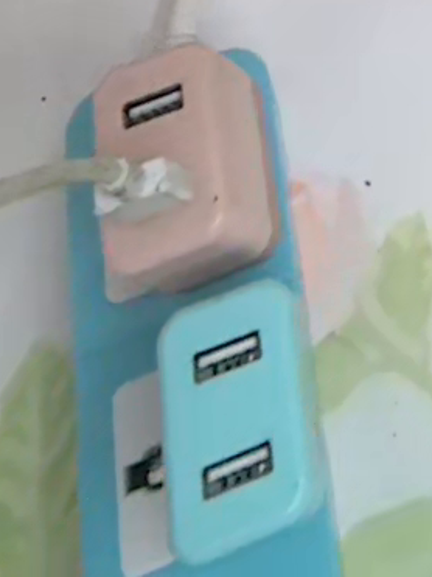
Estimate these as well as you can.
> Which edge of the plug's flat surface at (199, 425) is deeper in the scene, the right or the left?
Left.
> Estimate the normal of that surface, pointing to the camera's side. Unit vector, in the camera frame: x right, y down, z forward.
(-0.16, -0.09, -0.98)
